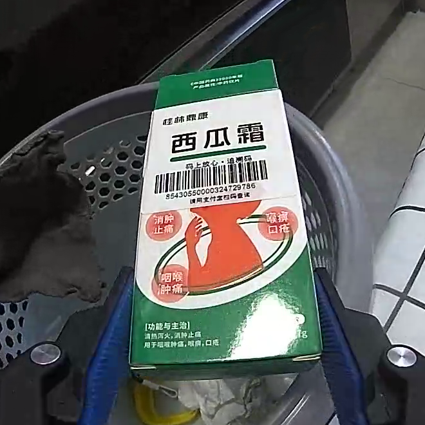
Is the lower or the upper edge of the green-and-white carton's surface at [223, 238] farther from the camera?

The upper edge

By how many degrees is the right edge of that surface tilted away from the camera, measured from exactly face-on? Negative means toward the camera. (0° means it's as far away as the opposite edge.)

-10

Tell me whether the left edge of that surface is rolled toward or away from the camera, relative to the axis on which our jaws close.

Away from the camera

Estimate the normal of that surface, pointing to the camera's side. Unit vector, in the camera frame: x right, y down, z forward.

(-0.17, -0.53, -0.83)

